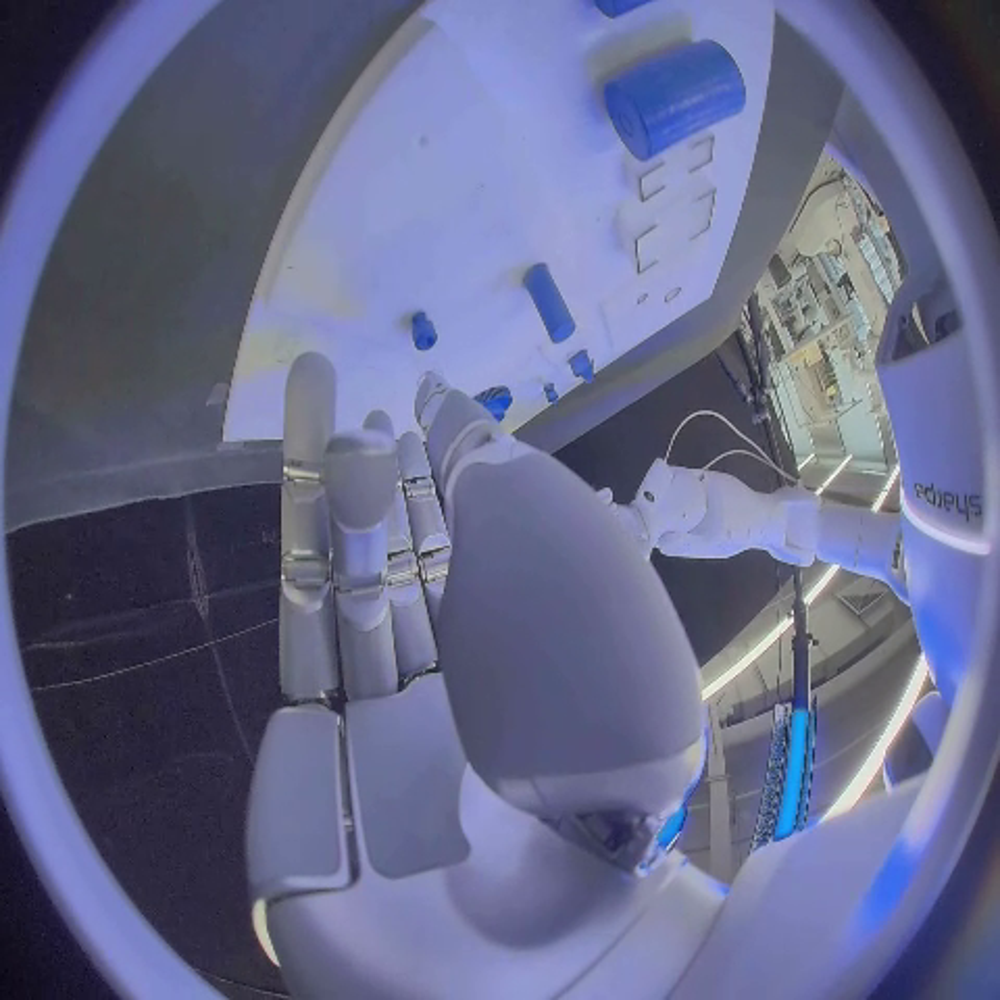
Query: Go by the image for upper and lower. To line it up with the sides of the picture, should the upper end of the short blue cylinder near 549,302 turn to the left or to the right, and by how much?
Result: Turn it right by 25°.
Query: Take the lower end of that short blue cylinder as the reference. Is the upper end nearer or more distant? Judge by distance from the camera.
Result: More distant.
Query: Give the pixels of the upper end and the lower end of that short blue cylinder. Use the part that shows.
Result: 531,267 and 565,338
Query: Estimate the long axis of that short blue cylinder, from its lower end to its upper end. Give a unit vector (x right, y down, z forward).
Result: (-0.36, -0.93, 0.11)
